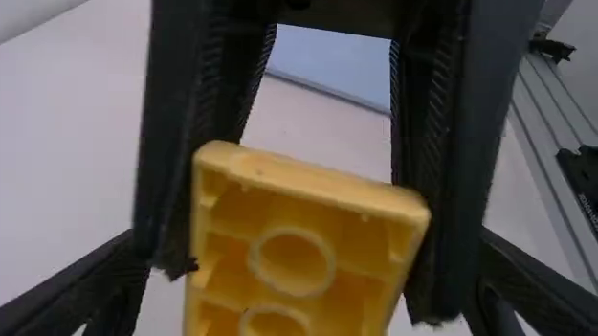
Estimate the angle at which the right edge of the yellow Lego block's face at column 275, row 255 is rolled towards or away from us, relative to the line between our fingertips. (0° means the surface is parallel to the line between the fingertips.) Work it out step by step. Normal (right, down, forward): (-0.19, 0.47, -0.86)
Line between the fingertips: (1.00, -0.01, -0.01)
Result: towards by 11 degrees
